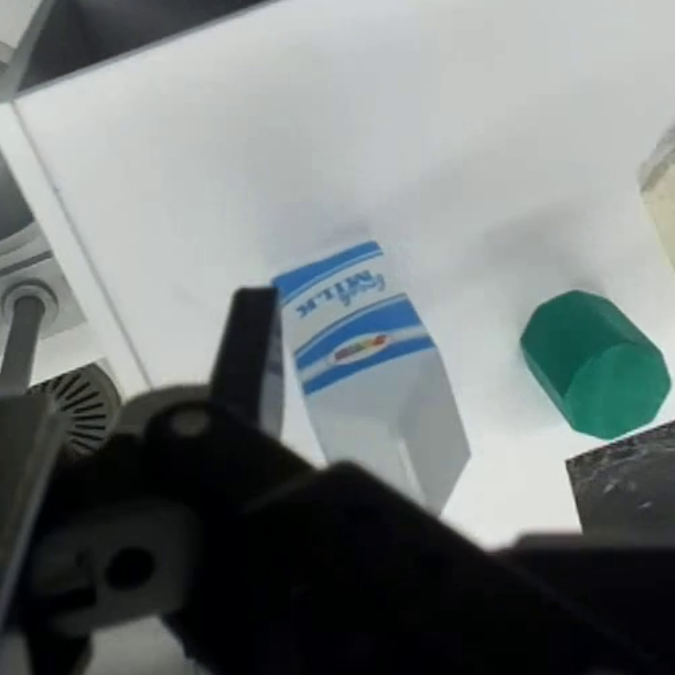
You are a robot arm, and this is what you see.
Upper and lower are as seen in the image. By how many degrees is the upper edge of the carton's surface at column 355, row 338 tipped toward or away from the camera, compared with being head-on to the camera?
Away by 58 degrees

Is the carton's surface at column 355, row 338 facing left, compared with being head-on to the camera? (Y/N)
Y

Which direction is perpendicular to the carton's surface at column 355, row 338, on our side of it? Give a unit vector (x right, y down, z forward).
[-0.28, -0.81, -0.51]

